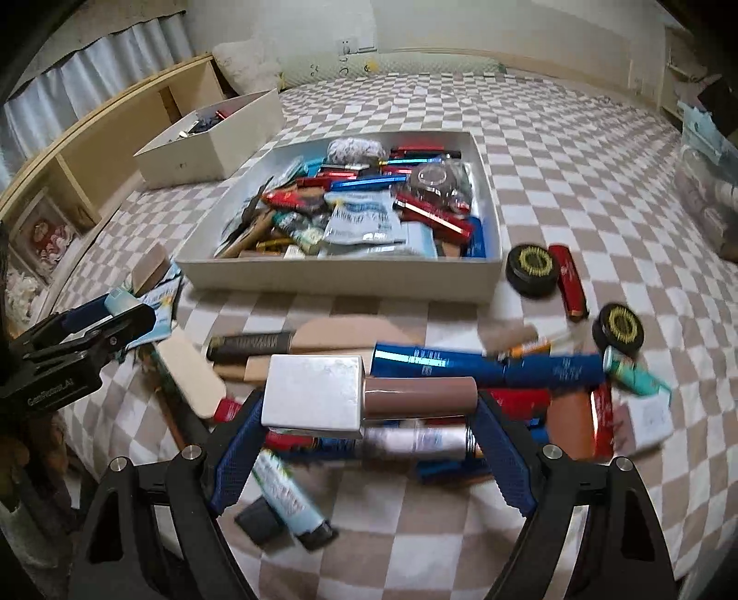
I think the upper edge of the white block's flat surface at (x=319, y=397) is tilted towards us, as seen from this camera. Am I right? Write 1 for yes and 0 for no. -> 0
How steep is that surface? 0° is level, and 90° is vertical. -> 4 degrees
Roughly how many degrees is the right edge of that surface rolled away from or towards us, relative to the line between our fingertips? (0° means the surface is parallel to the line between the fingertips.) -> towards by 4 degrees
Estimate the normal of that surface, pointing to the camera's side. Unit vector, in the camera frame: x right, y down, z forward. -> x=-0.07, y=-0.61, z=-0.79
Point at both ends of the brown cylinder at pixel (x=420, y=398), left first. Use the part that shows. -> (x=363, y=402) and (x=477, y=392)
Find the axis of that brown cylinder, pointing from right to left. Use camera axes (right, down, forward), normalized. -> x=-1.00, y=0.04, z=-0.01
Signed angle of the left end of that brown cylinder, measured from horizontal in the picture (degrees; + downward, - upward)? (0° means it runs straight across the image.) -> 5
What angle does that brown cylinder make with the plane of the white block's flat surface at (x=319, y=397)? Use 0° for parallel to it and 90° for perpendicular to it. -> 3 degrees
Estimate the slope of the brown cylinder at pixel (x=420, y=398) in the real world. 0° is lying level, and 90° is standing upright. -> 7 degrees
